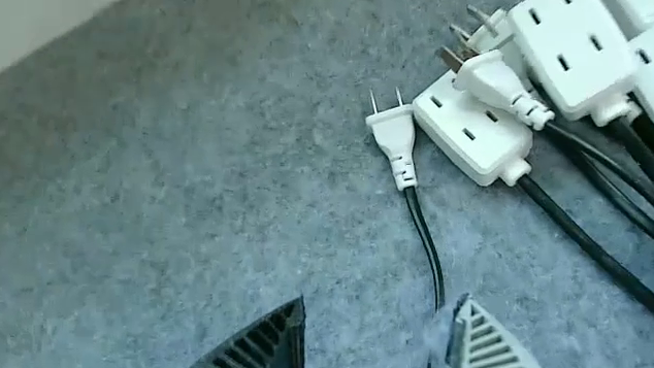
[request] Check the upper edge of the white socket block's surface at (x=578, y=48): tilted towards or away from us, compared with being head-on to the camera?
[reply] Away from us
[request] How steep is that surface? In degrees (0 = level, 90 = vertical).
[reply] 14 degrees
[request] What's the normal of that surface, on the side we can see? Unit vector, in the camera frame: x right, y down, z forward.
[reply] [-0.28, -0.16, -0.95]
